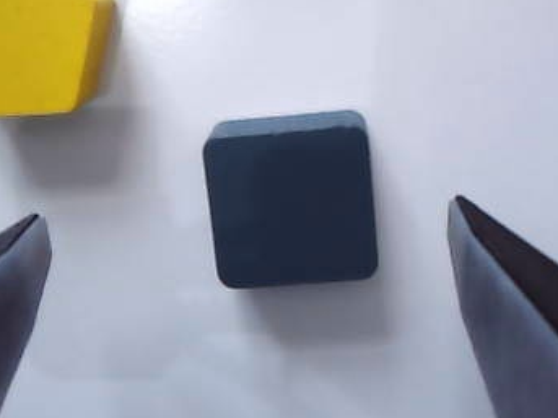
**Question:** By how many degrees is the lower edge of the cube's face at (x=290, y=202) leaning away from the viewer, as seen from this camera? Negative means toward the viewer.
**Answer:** 23

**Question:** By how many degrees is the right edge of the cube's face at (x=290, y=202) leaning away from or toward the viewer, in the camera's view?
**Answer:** toward by 2°

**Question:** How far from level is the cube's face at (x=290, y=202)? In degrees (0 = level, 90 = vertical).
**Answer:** 2°

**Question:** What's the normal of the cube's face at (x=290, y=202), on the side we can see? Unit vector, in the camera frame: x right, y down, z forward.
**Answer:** (-0.05, 0.40, -0.91)

